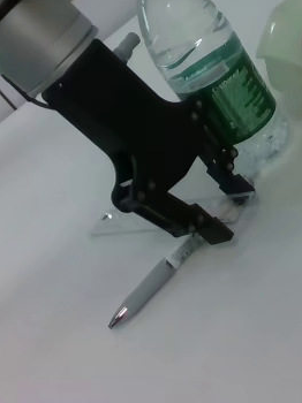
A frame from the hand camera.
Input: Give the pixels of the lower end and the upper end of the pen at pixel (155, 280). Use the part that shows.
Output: (109, 328) and (199, 235)
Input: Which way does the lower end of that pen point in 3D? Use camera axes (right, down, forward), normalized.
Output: (-0.71, 0.70, -0.10)
